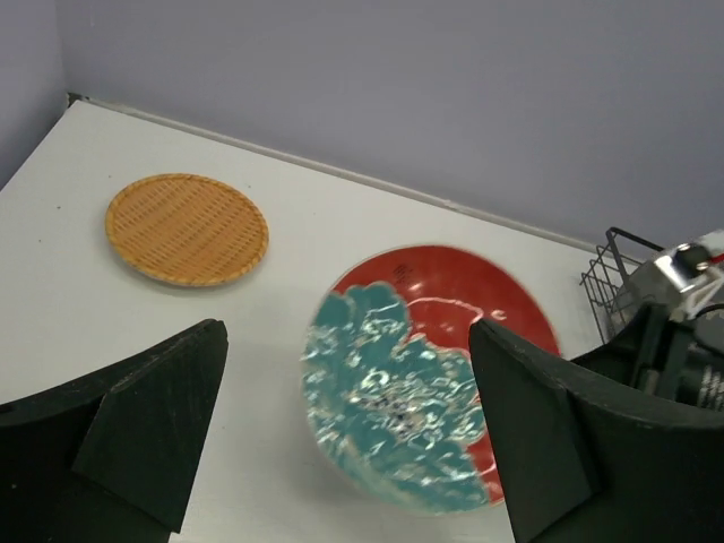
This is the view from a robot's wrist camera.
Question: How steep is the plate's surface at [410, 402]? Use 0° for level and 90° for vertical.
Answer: 27 degrees.

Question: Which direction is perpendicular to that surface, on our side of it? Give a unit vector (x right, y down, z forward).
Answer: (0.06, -0.38, -0.92)

